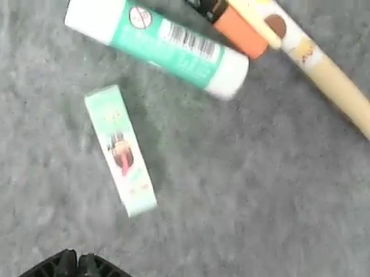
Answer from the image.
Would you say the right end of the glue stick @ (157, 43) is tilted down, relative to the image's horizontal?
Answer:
yes
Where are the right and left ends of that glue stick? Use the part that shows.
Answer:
(244, 80) and (68, 6)
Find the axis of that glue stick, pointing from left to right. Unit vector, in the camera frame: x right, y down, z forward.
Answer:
x=0.89, y=0.36, z=0.26
